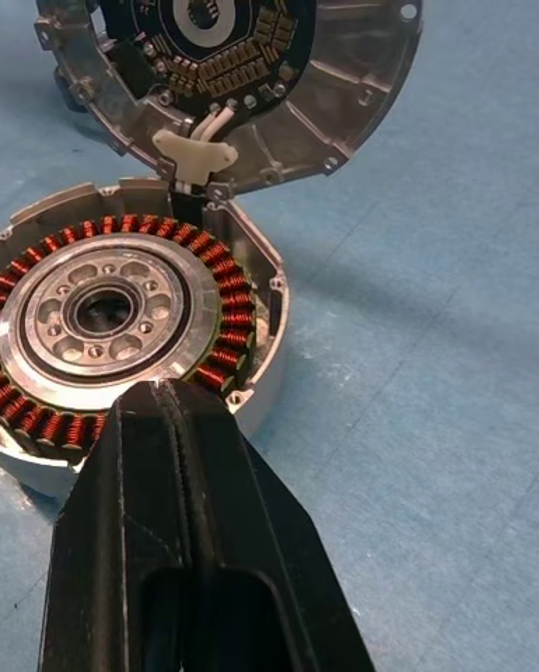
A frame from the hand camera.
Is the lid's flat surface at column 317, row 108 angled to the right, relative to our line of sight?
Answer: no
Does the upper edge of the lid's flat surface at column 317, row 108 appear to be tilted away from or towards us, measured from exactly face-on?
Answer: towards
